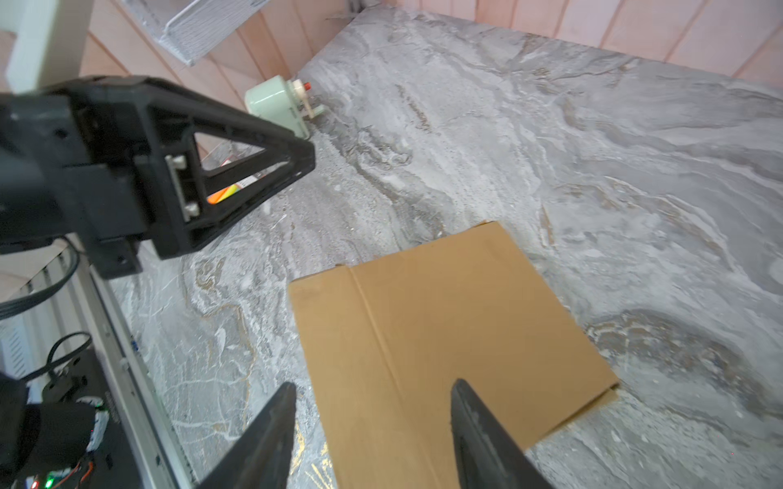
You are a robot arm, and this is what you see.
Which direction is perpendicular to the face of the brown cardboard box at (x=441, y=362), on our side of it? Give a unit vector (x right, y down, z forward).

[0.19, -0.57, -0.80]

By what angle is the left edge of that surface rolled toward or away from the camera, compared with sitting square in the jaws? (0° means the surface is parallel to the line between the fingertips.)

Toward by 7 degrees

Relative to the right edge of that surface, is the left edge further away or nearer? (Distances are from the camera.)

Nearer

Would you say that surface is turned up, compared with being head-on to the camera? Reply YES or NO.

YES

